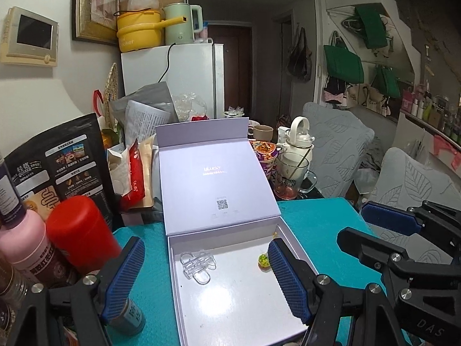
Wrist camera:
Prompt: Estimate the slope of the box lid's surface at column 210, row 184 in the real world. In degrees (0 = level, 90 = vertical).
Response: 20°

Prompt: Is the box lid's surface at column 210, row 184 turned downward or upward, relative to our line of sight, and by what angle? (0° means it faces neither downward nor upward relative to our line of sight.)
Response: up by 35°

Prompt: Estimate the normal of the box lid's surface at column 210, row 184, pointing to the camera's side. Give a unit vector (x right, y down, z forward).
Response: [0.13, -0.62, -0.77]

